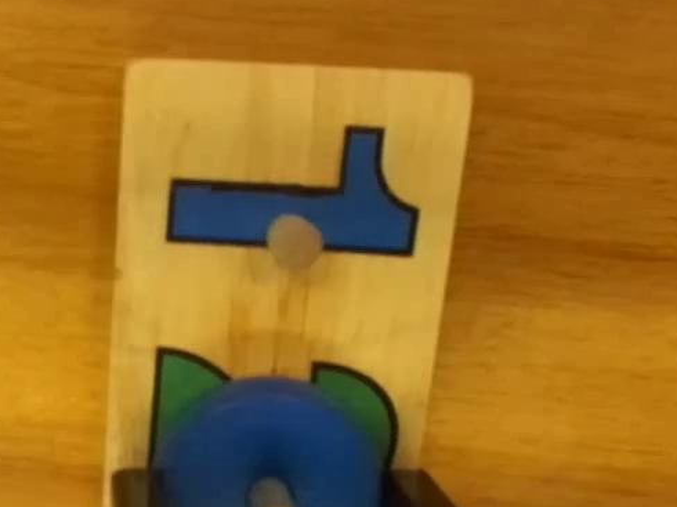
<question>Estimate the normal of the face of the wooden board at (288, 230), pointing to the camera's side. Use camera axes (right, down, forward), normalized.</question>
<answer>x=0.18, y=0.11, z=-0.98</answer>
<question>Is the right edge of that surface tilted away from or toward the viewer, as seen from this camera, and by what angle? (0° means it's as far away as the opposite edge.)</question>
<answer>8 degrees away from the viewer</answer>
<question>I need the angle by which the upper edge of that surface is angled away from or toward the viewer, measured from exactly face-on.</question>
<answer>5 degrees toward the viewer</answer>
